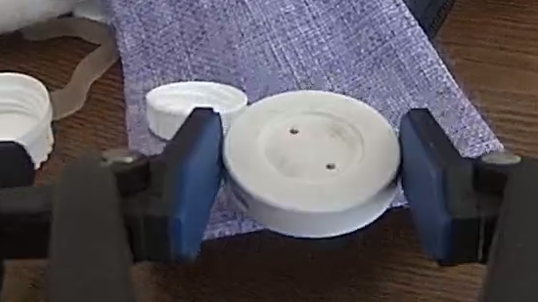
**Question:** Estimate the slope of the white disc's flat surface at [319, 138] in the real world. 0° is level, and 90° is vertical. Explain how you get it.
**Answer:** Normal (right, down, forward): x=-0.05, y=-0.65, z=-0.76
Up: x=-0.07, y=-0.75, z=-0.65
Result: 8°

